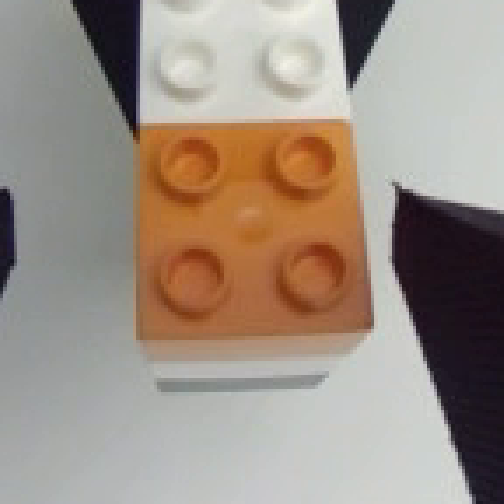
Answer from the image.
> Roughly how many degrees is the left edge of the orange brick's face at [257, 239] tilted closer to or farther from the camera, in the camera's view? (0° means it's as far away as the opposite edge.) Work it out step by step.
Normal (right, down, forward): [0.06, -0.29, -0.95]
Result: Closer to the camera by 4 deg.
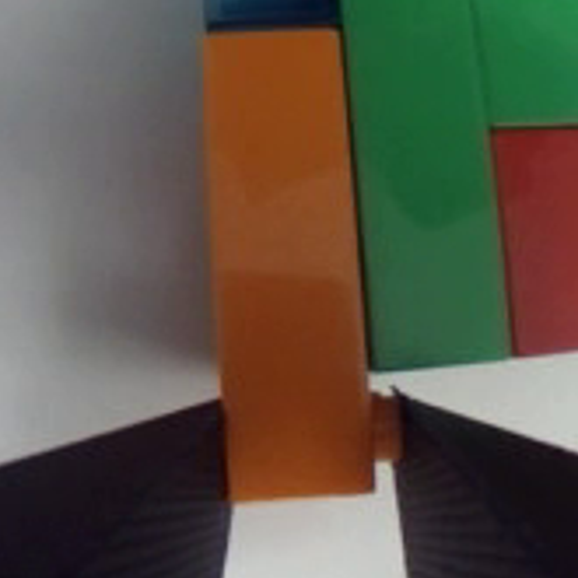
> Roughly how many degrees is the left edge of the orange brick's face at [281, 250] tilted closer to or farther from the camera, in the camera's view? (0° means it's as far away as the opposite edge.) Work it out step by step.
Normal (right, down, forward): [-0.02, -0.07, -1.00]
Result: Farther from the camera by 2 deg.
